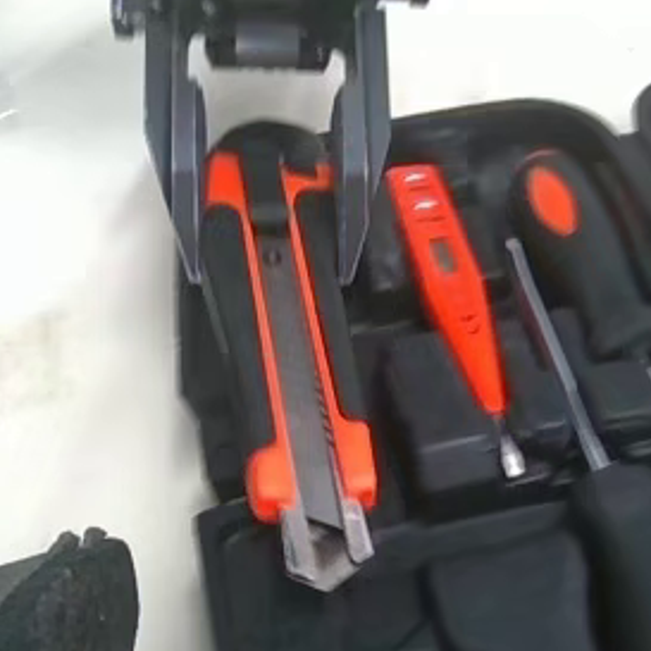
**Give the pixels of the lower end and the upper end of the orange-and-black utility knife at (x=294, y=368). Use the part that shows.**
(x=336, y=589) and (x=250, y=136)

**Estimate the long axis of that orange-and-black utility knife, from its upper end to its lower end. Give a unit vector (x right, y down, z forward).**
(0.16, 0.75, -0.64)

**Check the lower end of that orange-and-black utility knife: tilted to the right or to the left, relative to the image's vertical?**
to the right

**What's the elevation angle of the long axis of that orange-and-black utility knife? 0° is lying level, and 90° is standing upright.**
8°

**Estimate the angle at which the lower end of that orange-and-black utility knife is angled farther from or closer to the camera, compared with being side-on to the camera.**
40° closer to the camera

